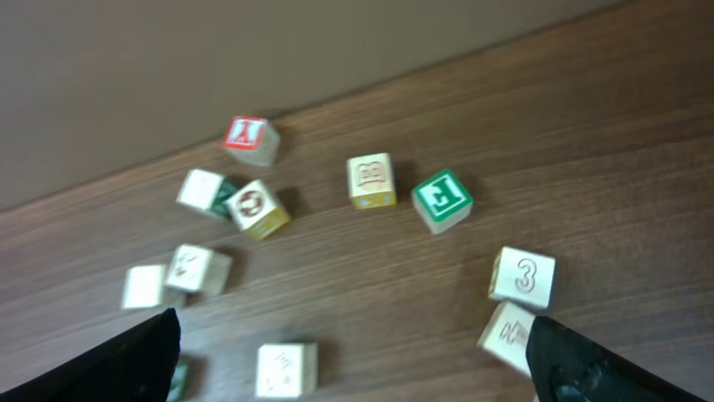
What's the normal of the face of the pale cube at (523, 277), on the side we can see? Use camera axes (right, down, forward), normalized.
(-0.18, -0.30, -0.94)
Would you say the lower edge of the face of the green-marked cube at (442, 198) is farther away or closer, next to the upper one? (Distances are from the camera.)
closer
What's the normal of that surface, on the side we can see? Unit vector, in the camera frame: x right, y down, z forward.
(-0.20, -0.32, -0.93)
